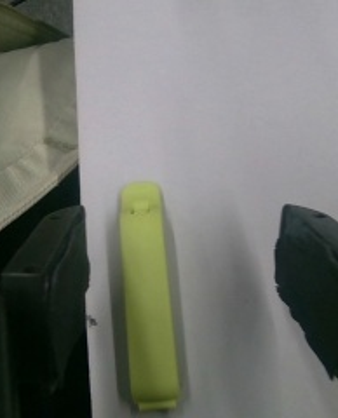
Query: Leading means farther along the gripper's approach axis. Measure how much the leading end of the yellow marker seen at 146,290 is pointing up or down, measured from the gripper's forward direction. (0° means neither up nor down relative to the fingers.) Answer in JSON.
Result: {"direction": "up", "degrees": 54}
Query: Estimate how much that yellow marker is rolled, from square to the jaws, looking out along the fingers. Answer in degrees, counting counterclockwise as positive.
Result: 6
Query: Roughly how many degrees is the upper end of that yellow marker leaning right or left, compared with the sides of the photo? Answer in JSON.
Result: {"direction": "left", "degrees": 5}
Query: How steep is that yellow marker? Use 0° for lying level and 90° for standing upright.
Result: 1 deg
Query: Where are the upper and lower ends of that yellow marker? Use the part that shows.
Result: 137,183 and 156,409
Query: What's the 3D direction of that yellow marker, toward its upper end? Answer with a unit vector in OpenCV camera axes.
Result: (-0.10, -0.95, 0.30)
